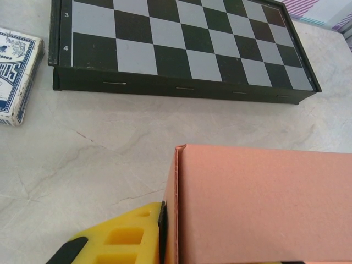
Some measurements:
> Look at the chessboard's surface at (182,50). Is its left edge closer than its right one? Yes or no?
yes
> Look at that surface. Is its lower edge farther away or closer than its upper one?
closer
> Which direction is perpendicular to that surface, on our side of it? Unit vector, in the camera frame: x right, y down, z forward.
[0.37, -0.36, -0.86]
